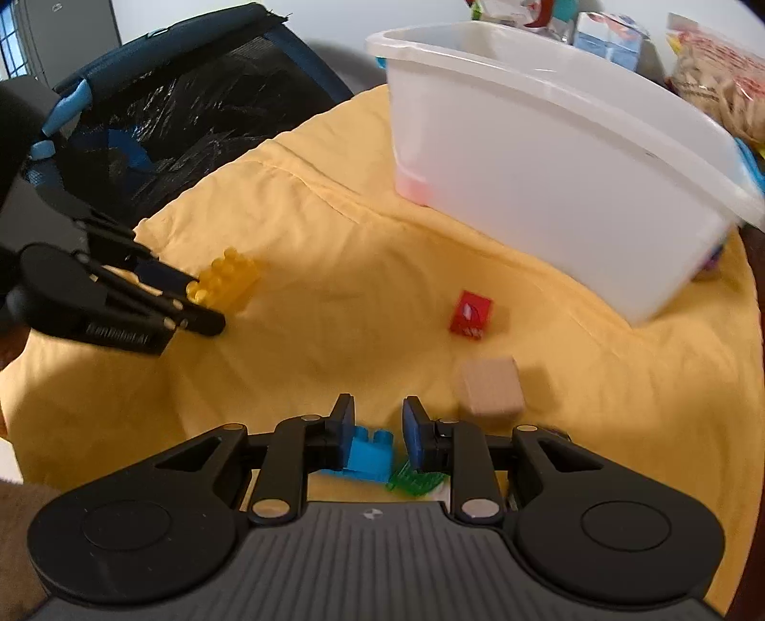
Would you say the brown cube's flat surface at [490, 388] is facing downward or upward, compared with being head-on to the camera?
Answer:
up
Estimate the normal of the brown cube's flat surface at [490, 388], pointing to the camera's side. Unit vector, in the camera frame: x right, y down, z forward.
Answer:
[-0.02, -0.59, -0.80]
